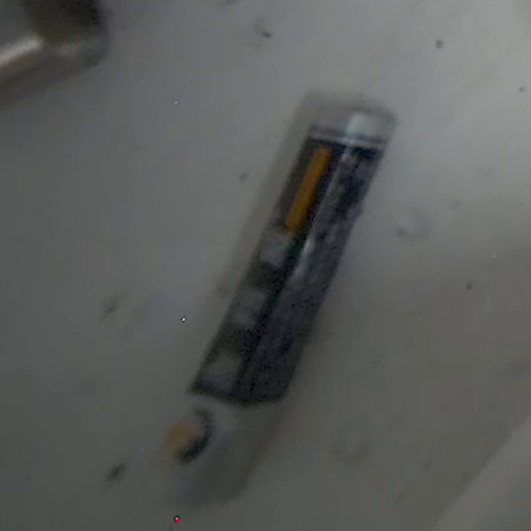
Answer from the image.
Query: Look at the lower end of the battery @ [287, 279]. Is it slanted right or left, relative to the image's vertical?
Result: left
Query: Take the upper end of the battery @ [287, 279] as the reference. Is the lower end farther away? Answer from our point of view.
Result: yep
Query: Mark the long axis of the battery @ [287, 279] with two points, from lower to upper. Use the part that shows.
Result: [193, 504] and [361, 102]
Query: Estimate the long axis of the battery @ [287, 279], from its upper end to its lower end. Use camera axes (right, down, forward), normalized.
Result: x=-0.24, y=0.94, z=0.24
